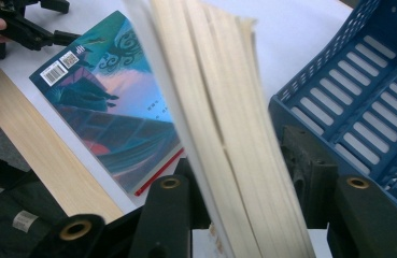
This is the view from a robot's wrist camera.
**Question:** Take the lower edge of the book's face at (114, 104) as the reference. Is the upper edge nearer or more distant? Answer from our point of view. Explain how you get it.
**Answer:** Normal (right, down, forward): (-0.17, -0.30, -0.94)
Result: More distant.

